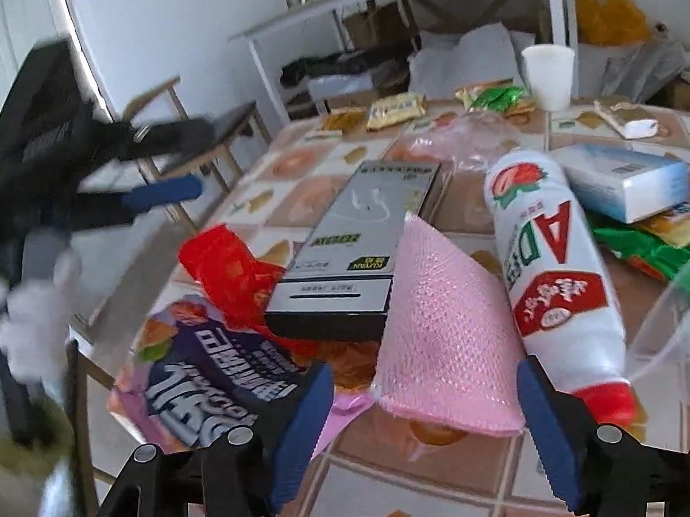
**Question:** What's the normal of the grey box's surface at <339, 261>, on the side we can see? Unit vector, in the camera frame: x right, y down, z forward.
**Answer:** x=-0.31, y=-0.76, z=-0.57

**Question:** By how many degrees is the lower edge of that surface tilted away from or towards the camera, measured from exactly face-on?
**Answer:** towards by 53°

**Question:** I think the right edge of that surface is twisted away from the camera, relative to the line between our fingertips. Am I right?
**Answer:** no

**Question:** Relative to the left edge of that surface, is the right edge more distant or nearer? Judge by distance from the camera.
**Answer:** nearer

